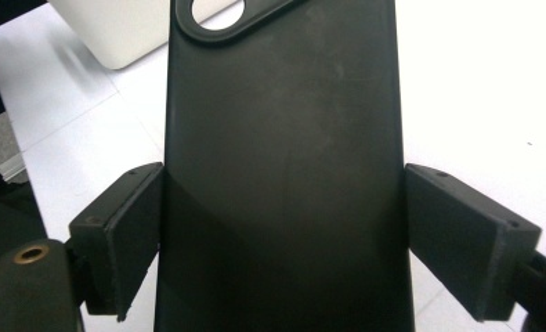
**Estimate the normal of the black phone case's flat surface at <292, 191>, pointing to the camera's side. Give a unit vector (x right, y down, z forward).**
[0.17, -0.03, -0.99]

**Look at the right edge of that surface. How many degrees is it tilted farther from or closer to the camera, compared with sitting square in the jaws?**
6 degrees farther

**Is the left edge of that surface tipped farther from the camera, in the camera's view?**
nope

